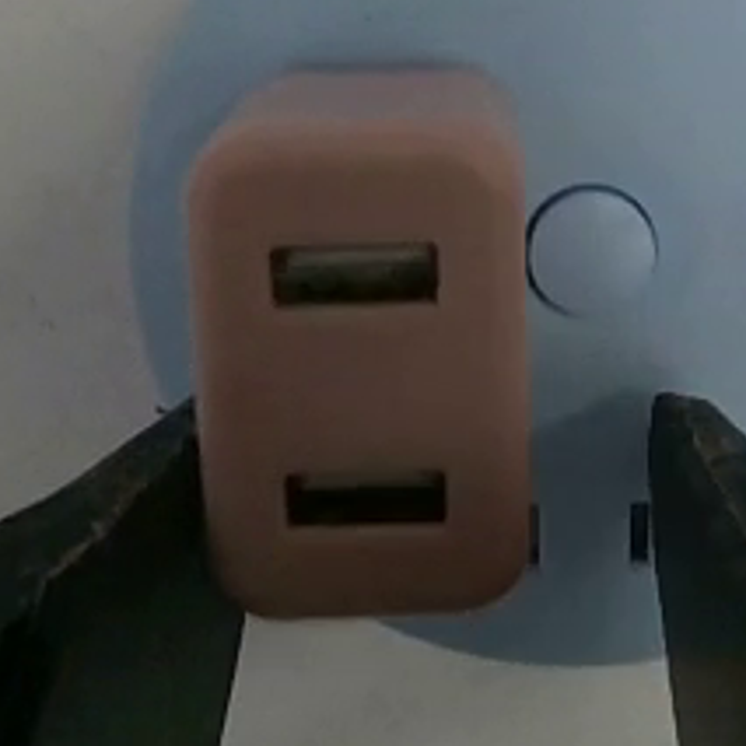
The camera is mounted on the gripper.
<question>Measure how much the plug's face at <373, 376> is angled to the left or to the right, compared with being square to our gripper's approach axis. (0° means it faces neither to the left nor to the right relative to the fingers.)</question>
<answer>2 deg right</answer>
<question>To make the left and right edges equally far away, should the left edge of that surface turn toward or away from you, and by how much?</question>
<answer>Turn it 4 deg toward me</answer>
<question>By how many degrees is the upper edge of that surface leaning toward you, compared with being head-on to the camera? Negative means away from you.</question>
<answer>17</answer>
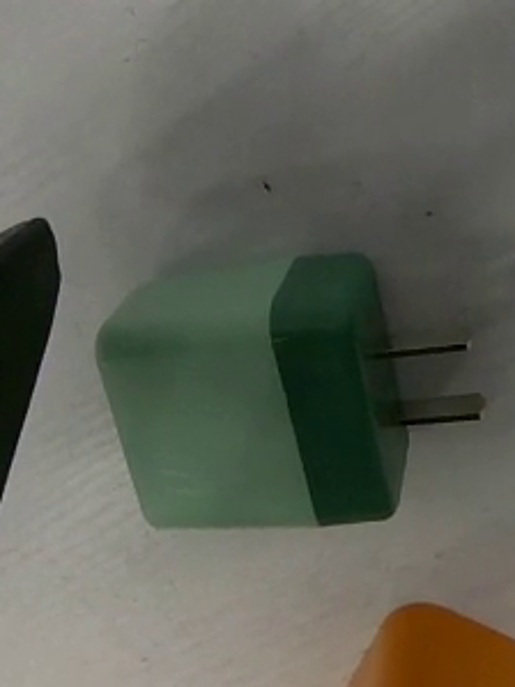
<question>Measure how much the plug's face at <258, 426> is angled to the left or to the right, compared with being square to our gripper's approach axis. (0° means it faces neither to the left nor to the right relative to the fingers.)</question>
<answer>12 deg left</answer>
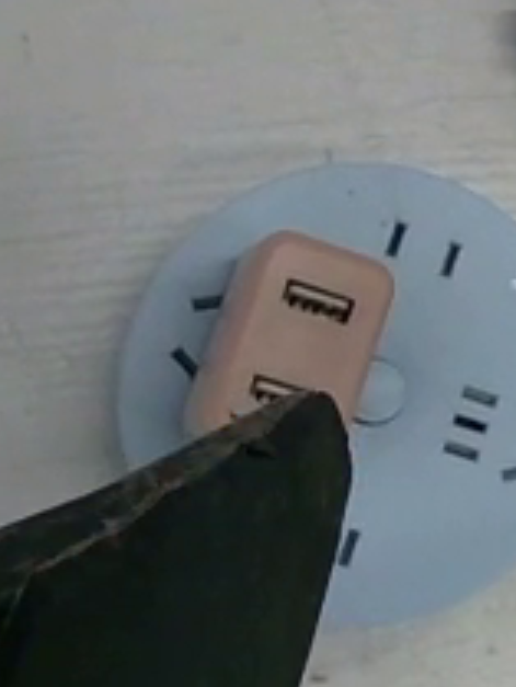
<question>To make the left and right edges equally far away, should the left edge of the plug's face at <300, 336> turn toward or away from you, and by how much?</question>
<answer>Turn it 8 deg away from me</answer>
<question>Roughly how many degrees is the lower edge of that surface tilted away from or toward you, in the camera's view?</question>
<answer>5 deg toward</answer>
